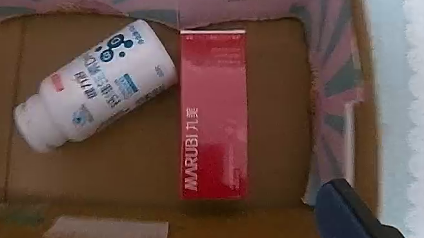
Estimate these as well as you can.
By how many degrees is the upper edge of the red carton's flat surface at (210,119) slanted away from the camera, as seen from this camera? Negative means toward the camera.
4
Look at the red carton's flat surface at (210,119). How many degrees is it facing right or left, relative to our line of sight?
right by 3 degrees
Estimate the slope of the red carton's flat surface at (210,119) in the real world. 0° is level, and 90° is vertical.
1 degree
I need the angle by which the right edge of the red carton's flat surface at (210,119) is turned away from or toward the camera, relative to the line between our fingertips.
toward by 6 degrees
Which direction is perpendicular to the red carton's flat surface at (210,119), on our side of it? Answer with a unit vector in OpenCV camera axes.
x=0.06, y=-0.07, z=-1.00
